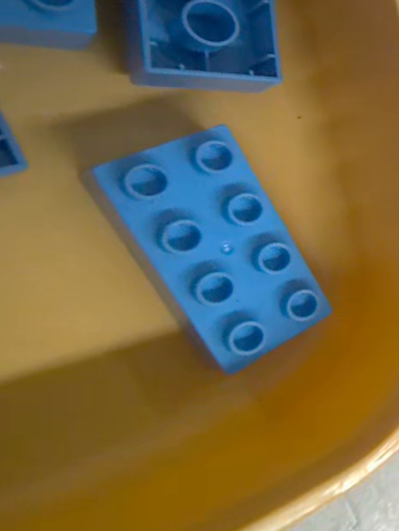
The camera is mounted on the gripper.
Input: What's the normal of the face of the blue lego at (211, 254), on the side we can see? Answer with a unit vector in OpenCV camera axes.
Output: (0.17, 0.01, -0.98)
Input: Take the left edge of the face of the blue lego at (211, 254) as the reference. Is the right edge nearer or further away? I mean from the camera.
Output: further away
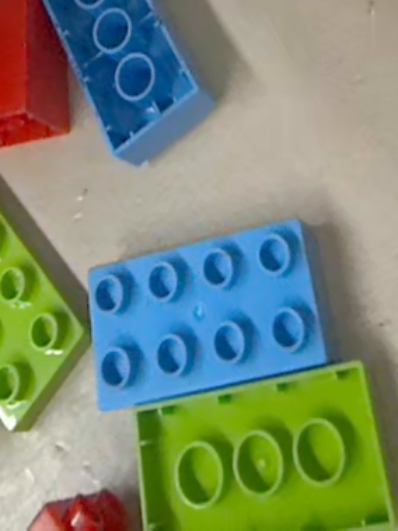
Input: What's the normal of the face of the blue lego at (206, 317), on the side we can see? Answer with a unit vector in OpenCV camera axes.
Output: (-0.32, -0.12, -0.94)
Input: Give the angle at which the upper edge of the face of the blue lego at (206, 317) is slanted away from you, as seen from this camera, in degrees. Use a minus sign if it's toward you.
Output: 5
